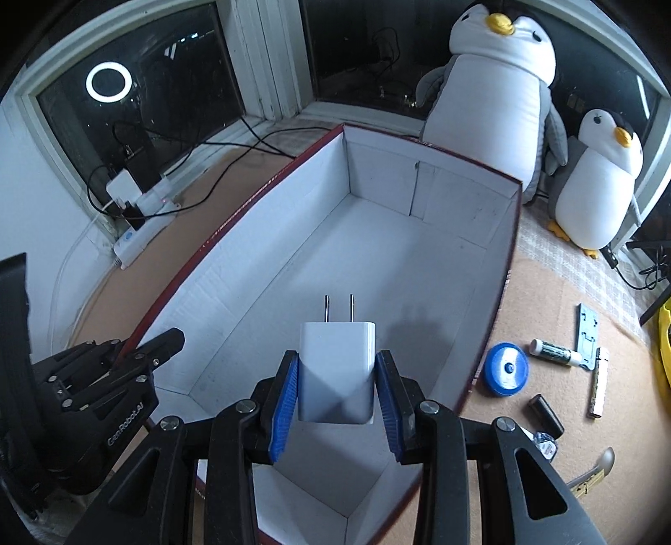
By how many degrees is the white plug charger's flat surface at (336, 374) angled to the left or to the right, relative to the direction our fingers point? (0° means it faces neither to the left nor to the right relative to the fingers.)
4° to the left

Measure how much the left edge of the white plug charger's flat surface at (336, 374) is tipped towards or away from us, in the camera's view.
3° away from us

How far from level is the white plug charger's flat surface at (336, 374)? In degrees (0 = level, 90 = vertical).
11°

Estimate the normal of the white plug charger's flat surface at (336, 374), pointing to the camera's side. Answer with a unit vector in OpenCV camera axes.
x=-0.06, y=-0.37, z=-0.93

